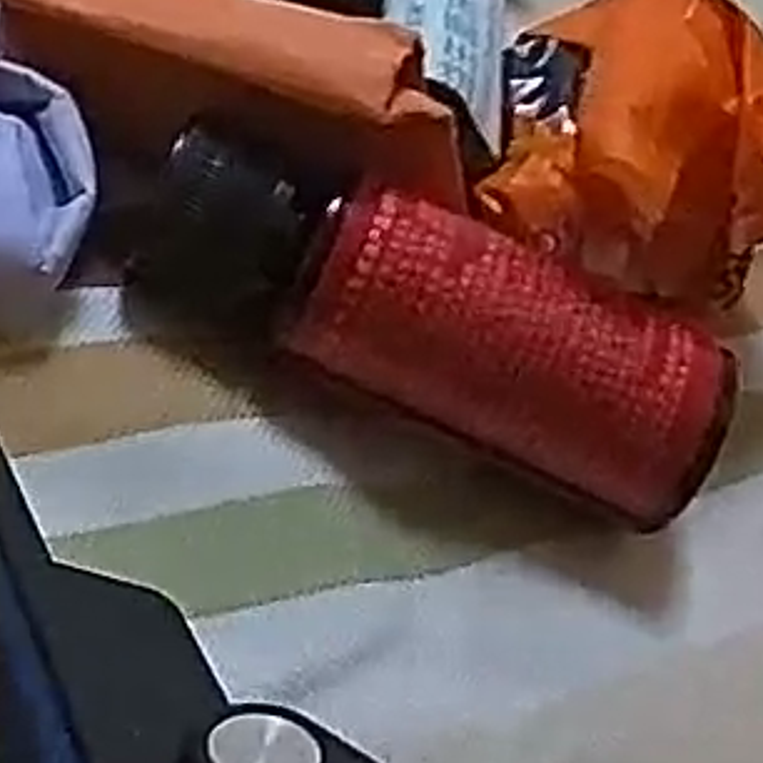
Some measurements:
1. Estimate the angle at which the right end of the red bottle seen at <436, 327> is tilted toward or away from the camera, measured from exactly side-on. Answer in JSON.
{"direction": "away", "degrees": 7}
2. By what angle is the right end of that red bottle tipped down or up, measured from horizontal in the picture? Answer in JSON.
{"direction": "down", "degrees": 25}
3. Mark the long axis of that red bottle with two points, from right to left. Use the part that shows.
<718, 459> and <149, 196>
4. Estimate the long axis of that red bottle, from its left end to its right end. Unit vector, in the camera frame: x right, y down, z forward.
(0.90, 0.42, 0.10)
